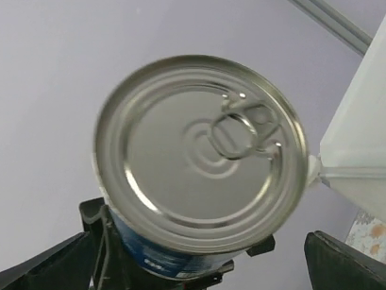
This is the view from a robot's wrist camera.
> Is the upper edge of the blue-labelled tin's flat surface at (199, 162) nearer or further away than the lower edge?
Further away.
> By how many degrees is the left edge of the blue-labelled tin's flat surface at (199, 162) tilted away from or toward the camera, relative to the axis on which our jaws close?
Toward the camera by 7 degrees.
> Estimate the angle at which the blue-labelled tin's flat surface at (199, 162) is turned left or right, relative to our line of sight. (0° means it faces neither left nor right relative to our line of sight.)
Right by 6 degrees.
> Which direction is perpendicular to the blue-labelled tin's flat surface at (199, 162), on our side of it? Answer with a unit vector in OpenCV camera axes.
x=0.08, y=-0.43, z=-0.90
